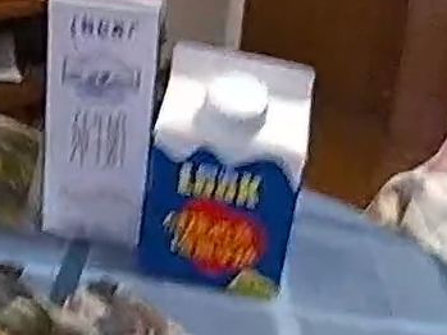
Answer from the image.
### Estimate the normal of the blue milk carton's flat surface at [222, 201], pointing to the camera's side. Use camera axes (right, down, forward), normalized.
(-0.05, 0.26, -0.96)

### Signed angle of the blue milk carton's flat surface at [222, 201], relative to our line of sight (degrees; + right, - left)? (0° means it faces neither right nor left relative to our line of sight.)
-3

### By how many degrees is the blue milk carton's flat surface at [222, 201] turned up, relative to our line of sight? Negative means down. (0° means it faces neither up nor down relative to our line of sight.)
-17

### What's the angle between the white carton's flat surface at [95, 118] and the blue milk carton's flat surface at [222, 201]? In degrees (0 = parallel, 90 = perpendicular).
4°

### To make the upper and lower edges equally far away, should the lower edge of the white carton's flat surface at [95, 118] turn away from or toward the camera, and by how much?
turn it toward the camera by 15°

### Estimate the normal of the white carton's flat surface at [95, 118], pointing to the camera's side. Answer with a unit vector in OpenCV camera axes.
(-0.02, 0.31, -0.95)

